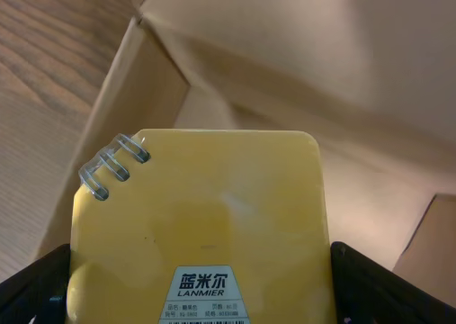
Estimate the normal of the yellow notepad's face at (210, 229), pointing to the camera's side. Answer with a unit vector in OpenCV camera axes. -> [0.10, -0.26, -0.96]
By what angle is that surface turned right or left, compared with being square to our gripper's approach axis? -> 1 deg right.
